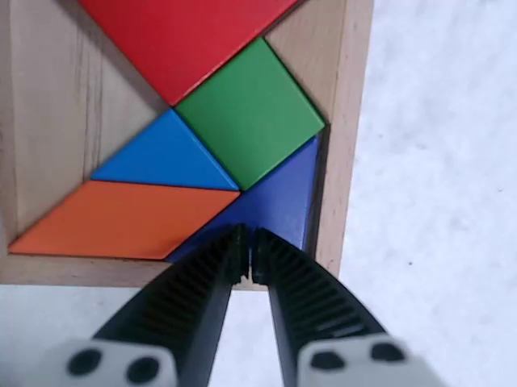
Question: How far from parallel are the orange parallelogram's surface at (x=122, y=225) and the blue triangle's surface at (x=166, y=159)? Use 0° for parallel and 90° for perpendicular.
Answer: 1°.

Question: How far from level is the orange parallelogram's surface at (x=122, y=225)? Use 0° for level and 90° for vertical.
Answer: 3°.

